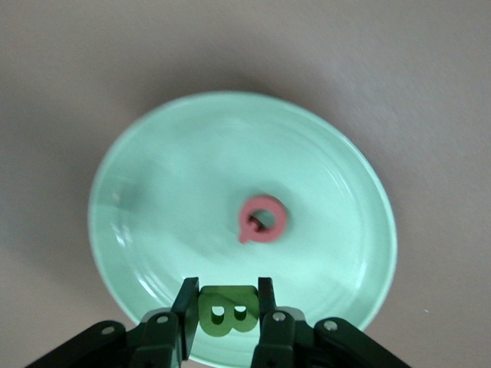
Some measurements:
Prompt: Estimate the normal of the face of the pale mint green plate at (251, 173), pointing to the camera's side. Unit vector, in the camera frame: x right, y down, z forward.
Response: [-0.15, 0.29, -0.95]

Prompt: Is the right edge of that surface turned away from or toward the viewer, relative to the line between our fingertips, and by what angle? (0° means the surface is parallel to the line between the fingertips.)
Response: Toward by 9°.

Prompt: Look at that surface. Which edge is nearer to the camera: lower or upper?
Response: Upper.

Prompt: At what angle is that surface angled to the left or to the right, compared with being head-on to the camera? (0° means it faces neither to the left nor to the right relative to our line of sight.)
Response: Left by 8°.

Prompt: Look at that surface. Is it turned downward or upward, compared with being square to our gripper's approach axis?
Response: Down.

